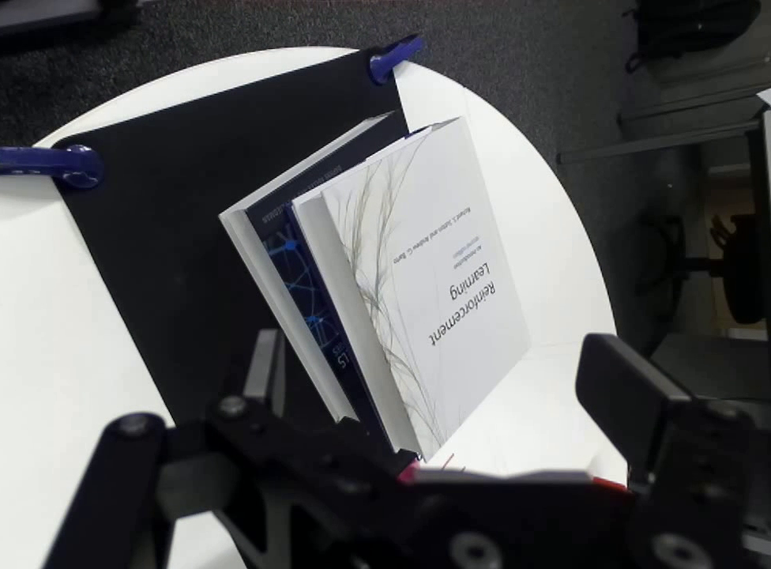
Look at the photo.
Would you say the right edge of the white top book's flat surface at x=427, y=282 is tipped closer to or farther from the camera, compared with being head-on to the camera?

Farther.

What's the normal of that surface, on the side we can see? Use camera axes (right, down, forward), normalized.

(0.72, -0.01, -0.70)

